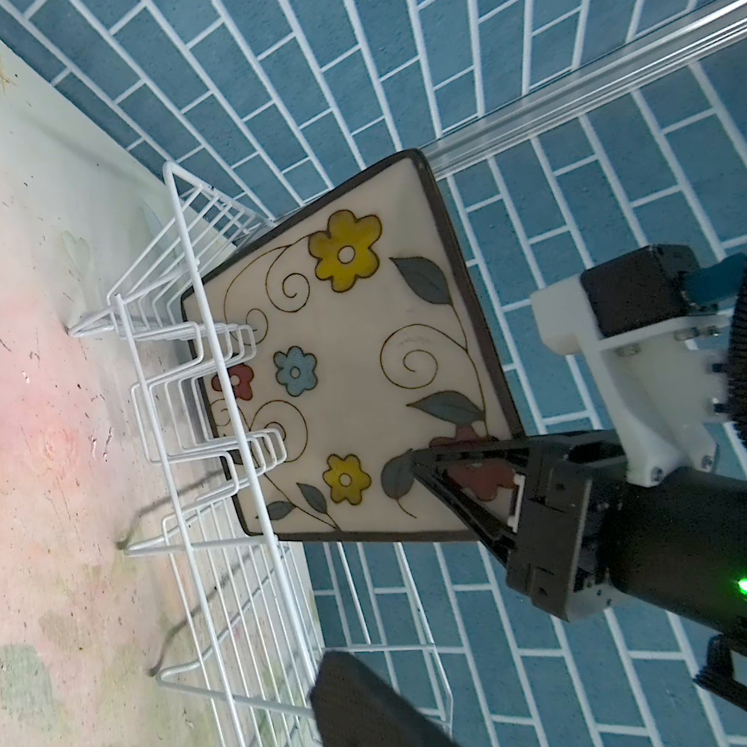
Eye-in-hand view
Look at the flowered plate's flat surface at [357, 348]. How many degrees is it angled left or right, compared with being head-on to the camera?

19° left

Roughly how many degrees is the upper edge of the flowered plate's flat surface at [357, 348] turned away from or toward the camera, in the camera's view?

7° toward the camera

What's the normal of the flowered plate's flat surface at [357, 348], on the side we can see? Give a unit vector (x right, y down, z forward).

(-0.31, 0.14, -0.94)

